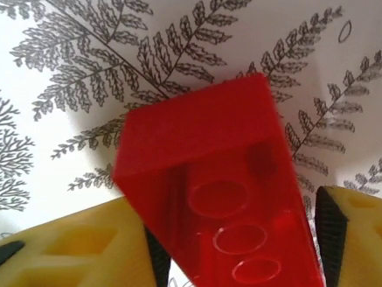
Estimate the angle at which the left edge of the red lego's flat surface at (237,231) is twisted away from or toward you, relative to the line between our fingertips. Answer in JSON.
{"direction": "toward", "degrees": 8}
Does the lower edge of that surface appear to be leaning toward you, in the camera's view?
No
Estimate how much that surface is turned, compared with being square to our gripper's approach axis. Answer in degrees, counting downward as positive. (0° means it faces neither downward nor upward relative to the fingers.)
7
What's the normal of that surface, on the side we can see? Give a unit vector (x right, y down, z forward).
[0.04, 0.69, -0.73]
